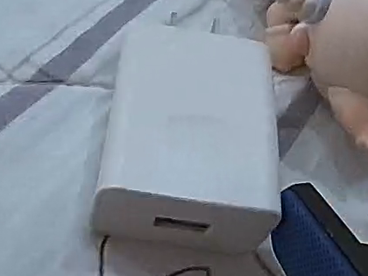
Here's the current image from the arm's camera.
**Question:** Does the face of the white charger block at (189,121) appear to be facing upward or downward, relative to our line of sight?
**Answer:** Up.

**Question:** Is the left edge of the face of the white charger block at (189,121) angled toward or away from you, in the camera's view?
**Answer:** Toward.

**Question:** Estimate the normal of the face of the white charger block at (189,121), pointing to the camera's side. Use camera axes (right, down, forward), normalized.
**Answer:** [0.22, -0.52, -0.83]

